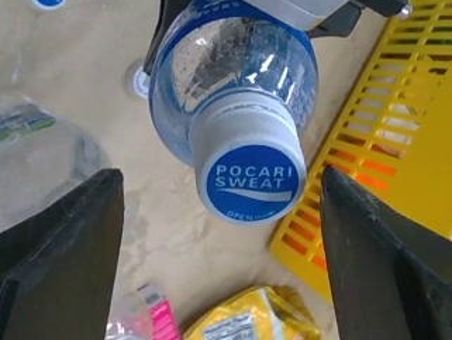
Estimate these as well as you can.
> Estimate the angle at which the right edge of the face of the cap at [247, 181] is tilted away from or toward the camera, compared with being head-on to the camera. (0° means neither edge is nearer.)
8° away.
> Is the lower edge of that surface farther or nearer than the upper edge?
Farther.
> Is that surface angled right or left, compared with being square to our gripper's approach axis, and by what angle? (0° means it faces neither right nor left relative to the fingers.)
6° right.
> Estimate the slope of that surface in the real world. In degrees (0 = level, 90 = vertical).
32°.
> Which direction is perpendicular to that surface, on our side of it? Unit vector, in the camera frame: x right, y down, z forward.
(0.09, 0.52, -0.85)
